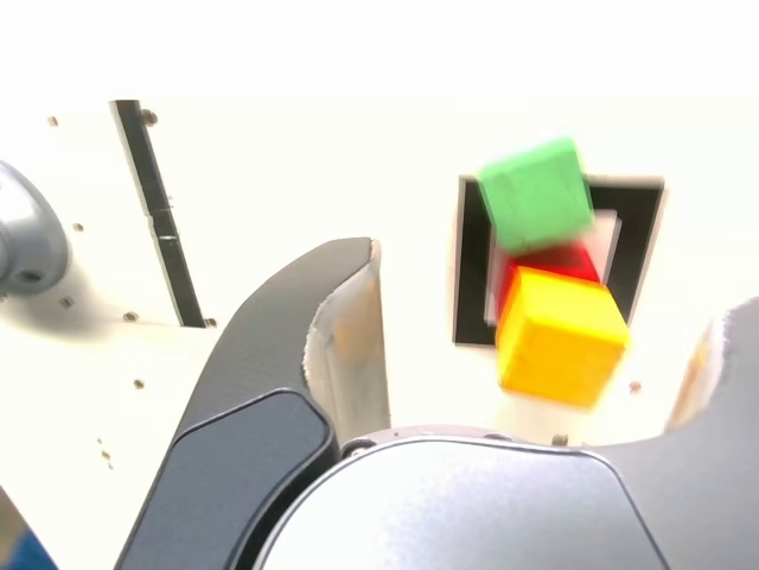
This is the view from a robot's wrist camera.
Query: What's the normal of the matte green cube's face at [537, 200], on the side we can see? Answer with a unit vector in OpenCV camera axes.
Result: (-0.17, 0.45, -0.88)
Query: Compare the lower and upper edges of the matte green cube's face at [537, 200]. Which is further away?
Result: the lower edge
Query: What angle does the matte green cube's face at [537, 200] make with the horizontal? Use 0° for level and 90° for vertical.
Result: 3 degrees
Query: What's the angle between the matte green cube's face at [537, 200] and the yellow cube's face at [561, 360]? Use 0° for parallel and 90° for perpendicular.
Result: 3 degrees
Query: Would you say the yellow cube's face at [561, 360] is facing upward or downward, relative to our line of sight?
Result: downward
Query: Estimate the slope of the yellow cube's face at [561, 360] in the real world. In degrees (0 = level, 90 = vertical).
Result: 1 degree
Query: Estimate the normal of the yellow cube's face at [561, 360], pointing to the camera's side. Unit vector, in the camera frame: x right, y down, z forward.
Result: (-0.19, 0.49, -0.85)
